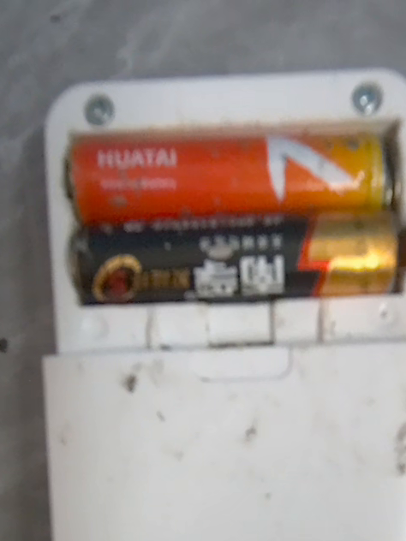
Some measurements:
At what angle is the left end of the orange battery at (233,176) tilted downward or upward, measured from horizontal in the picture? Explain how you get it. Ends: left (68,185); right (396,167)
Result: 3° downward.
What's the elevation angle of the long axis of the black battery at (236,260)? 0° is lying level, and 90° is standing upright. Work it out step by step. Ends: right (398,250); left (71,270)
Axis, left to right (right, down, forward): [0.99, -0.07, -0.10]
Up: [-0.17, -0.17, -0.97]
Result: 3°.
